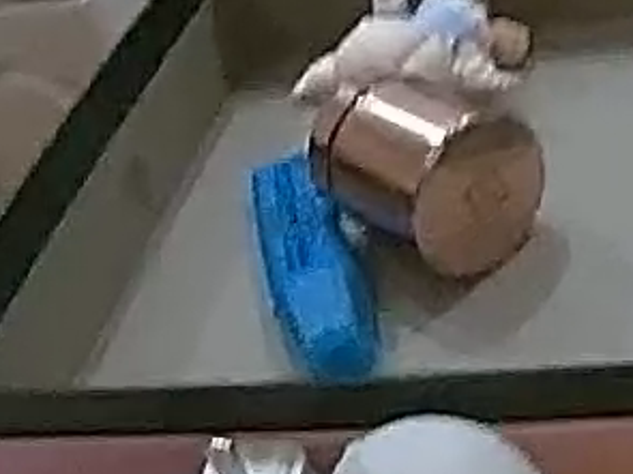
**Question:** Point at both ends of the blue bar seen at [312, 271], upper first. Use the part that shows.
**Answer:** [276, 156] and [349, 386]

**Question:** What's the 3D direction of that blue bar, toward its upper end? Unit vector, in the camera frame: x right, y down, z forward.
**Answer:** (-0.17, -0.51, 0.84)

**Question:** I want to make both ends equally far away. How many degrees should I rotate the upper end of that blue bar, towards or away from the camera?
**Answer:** turn it towards the camera by 56 deg

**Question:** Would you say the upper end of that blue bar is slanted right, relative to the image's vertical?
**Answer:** no

